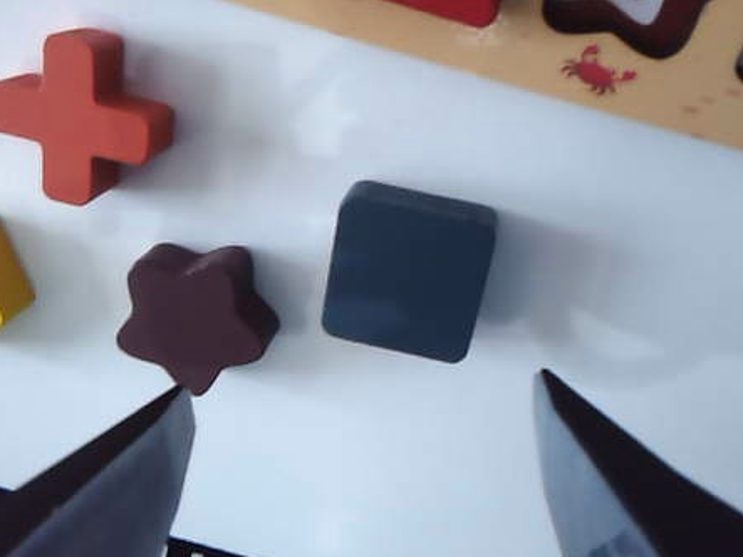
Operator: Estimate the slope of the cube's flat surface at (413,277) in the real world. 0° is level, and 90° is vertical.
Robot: 3 degrees
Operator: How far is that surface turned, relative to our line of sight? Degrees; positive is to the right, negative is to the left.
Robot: -6
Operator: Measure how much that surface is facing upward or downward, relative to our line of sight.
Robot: 23 degrees downward
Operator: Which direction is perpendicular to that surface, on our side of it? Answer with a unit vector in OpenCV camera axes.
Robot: (-0.15, 0.38, -0.91)
